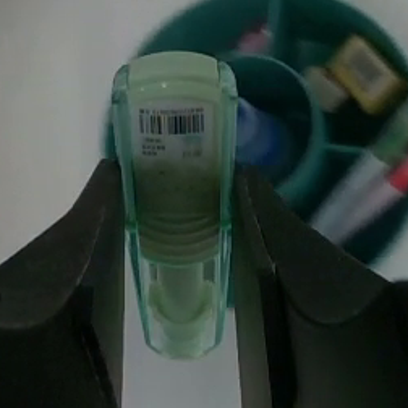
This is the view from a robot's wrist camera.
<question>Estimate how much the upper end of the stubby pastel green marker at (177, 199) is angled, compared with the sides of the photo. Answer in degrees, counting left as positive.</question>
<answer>2</answer>
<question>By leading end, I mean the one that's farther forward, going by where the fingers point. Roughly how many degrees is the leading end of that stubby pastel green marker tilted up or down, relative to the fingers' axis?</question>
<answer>66° up.</answer>
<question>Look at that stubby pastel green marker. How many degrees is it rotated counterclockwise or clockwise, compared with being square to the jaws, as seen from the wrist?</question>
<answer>1° counterclockwise.</answer>
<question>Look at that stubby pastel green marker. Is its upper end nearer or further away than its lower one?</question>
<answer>Nearer.</answer>
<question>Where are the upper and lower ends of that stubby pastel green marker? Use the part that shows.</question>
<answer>(172, 52) and (183, 358)</answer>
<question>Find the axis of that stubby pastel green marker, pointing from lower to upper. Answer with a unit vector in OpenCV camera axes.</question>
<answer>(-0.01, -0.81, -0.58)</answer>
